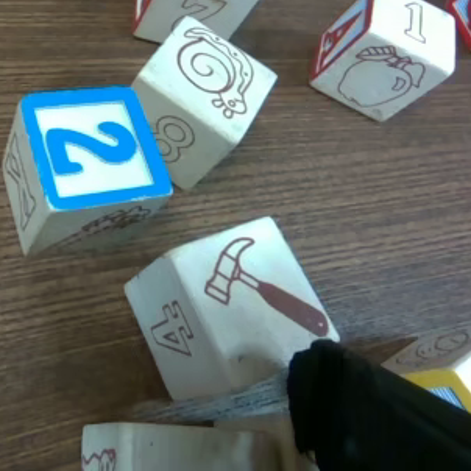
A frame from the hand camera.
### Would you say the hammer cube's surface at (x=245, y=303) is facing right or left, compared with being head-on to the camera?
Right.

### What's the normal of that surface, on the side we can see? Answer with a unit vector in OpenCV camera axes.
x=0.47, y=-0.37, z=-0.80

